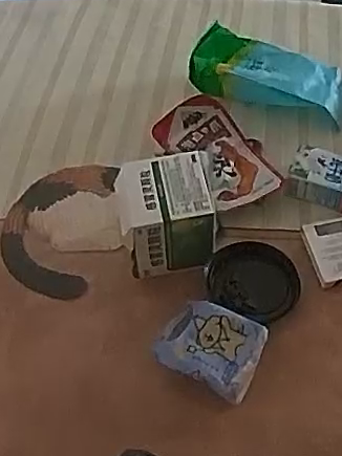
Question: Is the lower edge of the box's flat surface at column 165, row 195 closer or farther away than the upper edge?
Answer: closer

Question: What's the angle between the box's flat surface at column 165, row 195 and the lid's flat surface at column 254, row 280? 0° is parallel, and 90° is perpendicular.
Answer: 6°

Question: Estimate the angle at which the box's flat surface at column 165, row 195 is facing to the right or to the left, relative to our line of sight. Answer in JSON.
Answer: {"direction": "right", "degrees": 3}

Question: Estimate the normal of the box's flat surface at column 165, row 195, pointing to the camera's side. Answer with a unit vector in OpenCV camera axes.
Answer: x=0.04, y=-0.55, z=-0.83

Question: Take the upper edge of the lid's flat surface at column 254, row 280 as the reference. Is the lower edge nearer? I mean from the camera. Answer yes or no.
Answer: yes

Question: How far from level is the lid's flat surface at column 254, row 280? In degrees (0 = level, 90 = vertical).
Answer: 1°

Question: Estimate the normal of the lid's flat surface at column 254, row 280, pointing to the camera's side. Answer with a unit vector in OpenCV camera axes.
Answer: x=-0.07, y=-0.56, z=-0.82

